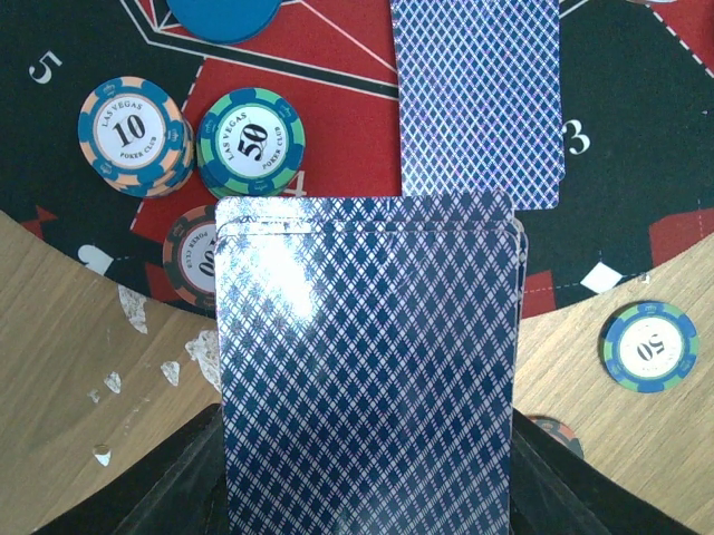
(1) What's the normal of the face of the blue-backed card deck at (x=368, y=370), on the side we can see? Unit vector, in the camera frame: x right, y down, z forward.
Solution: (-0.02, 0.09, -1.00)
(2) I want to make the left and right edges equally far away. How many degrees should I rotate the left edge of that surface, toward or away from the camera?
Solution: 0 degrees
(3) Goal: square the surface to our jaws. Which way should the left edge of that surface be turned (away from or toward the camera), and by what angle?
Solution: turn it 1 degree toward the camera
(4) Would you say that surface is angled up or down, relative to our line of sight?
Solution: down
